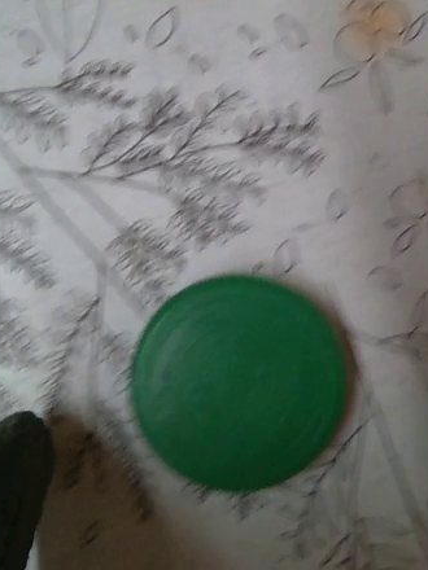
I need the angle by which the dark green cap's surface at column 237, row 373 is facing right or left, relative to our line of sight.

1° left

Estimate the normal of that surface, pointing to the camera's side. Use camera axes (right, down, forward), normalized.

(-0.07, -0.06, -1.00)

